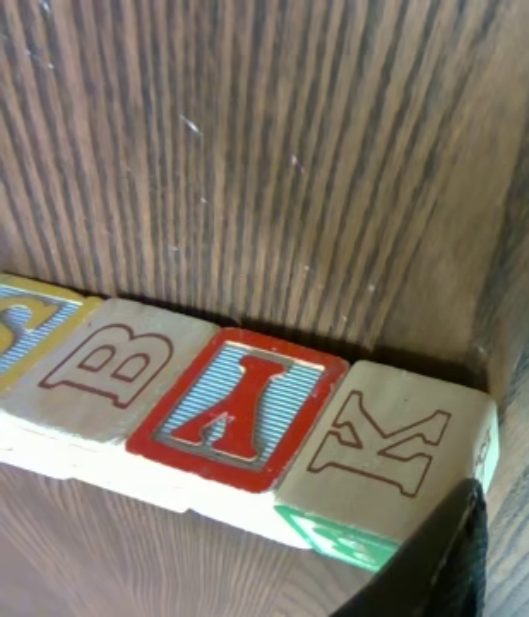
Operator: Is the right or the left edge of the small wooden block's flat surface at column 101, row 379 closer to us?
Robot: The right edge.
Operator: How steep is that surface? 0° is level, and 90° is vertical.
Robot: 85°.
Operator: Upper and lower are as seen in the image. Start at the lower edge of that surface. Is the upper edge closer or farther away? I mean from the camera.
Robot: Farther away.
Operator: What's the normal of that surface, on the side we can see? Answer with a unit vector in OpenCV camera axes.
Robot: (-0.29, -0.64, -0.71)
